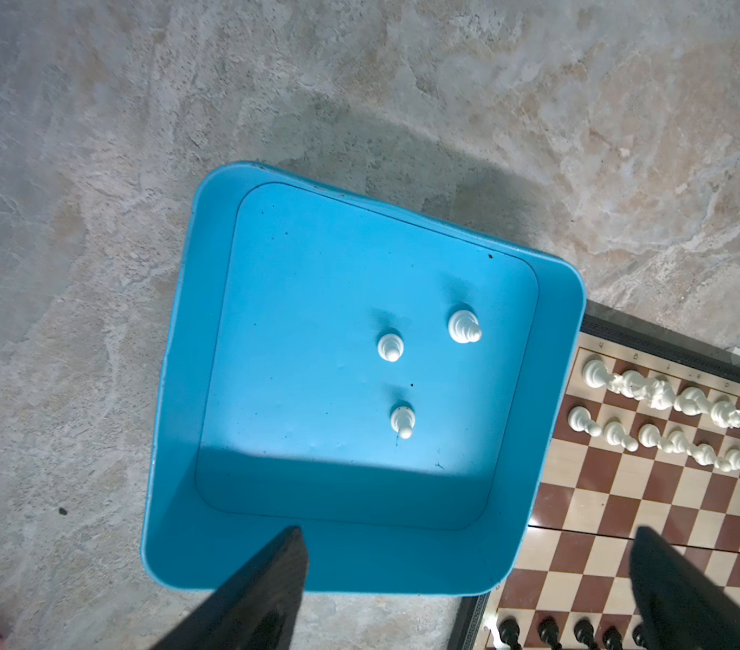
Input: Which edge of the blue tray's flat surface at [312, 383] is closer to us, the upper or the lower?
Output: Upper.
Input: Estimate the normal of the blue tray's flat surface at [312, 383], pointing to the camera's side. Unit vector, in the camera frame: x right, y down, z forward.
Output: (0.01, 0.15, -0.99)
